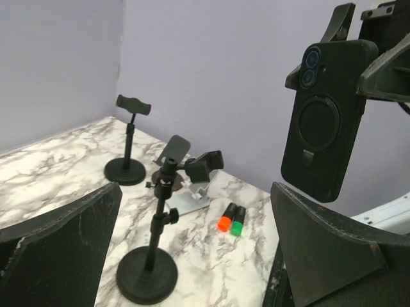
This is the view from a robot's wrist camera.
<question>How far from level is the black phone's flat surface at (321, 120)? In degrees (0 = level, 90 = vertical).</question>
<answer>87 degrees</answer>
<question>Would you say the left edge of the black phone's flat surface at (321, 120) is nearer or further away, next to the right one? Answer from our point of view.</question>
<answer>further away</answer>
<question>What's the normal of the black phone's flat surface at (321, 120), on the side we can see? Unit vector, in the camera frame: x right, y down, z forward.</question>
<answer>[-0.90, 0.04, -0.43]</answer>
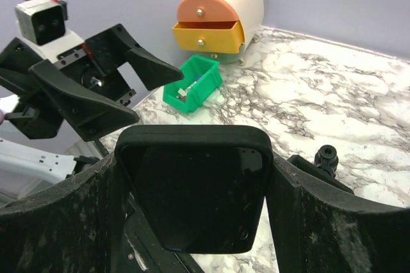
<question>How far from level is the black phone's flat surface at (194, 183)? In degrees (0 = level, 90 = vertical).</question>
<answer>82 degrees</answer>
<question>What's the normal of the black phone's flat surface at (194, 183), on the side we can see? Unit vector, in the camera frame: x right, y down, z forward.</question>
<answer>[-0.04, 0.71, -0.70]</answer>
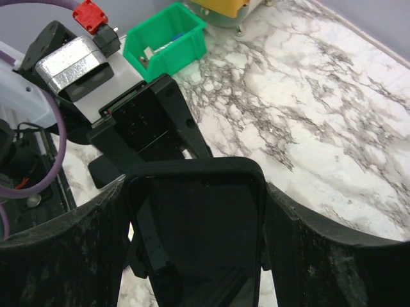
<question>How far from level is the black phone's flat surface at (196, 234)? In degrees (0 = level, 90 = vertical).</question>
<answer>51 degrees</answer>
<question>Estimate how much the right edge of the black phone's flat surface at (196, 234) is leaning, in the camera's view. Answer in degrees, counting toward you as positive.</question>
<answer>7</answer>
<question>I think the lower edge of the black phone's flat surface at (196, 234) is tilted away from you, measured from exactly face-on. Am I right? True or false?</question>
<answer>true</answer>
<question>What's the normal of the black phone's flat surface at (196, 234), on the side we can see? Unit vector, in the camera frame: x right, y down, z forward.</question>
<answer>[-0.06, 0.44, -0.90]</answer>
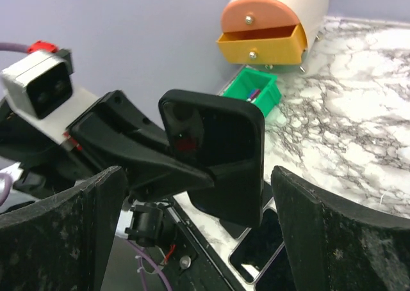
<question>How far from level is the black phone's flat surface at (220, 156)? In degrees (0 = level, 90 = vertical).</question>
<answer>70 degrees</answer>
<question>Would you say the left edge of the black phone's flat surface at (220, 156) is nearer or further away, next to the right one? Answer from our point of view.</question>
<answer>further away</answer>
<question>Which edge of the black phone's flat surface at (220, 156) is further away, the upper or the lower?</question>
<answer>lower</answer>
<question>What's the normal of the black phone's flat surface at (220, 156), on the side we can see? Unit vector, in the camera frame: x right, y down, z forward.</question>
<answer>[-0.39, 0.66, -0.64]</answer>
